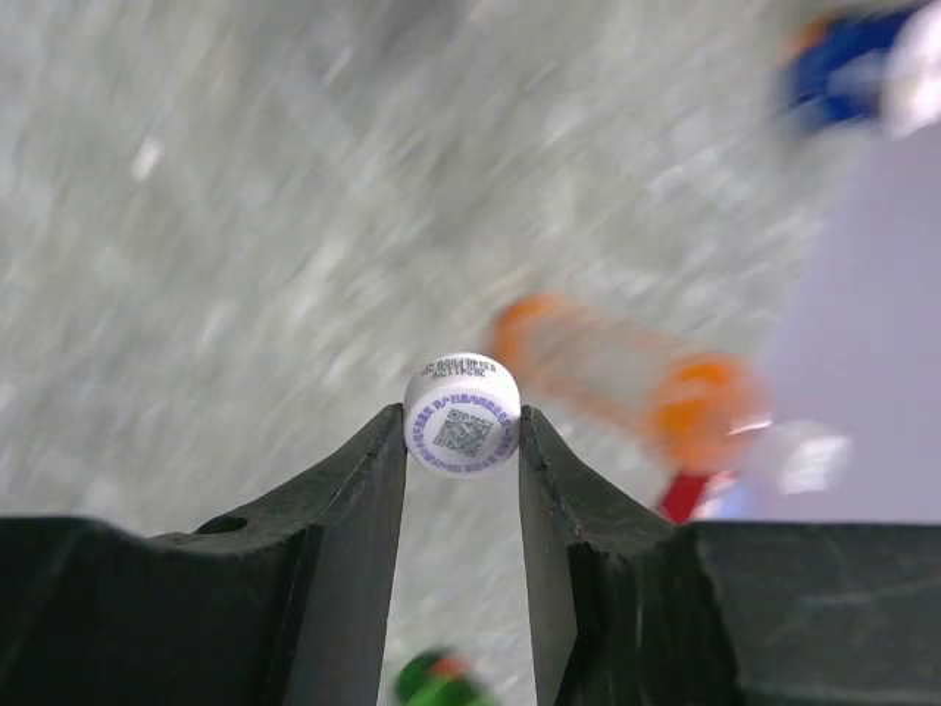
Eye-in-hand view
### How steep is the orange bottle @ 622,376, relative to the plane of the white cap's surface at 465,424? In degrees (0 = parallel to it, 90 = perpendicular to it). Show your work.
Ends: left 499,316; right 758,442
Axis, right to left (right, down, forward): (-0.54, -0.33, 0.77)
Other normal: (-0.01, 0.49, -0.87)
Result: 56 degrees

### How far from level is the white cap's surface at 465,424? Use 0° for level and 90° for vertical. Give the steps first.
Normal (right, down, forward): (-0.01, 0.49, -0.87)
Up: (0.57, 0.30, -0.77)
Result: 36 degrees

